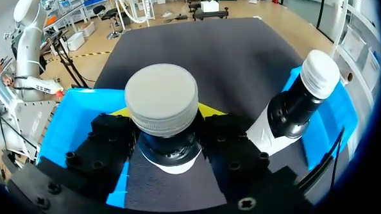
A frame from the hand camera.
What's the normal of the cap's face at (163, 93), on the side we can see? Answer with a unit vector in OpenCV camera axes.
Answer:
x=0.05, y=-0.38, z=-0.93
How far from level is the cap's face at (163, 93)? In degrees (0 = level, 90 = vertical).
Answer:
10 degrees
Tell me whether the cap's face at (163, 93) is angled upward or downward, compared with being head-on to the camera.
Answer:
Up
